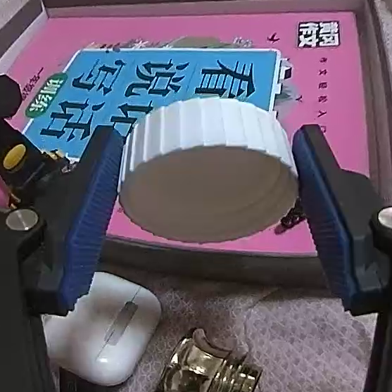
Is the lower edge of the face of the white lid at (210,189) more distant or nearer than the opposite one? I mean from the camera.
more distant
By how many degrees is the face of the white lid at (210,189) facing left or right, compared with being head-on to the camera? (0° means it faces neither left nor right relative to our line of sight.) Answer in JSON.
{"direction": "right", "degrees": 5}
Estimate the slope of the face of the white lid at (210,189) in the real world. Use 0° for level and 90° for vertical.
83 deg
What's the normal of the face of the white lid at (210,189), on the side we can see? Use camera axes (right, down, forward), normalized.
x=0.03, y=0.80, z=-0.60
